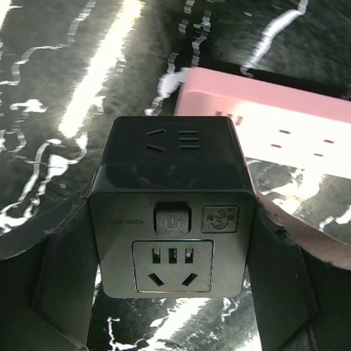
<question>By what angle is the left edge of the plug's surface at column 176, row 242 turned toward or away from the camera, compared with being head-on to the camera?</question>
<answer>2 degrees away from the camera</answer>
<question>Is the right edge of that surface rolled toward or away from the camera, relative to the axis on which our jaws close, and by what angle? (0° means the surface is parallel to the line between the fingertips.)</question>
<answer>1 degree toward the camera</answer>
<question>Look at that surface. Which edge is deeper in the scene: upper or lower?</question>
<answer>The lower edge</answer>
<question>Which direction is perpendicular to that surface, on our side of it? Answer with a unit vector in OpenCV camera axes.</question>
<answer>(-0.02, 0.52, -0.86)</answer>
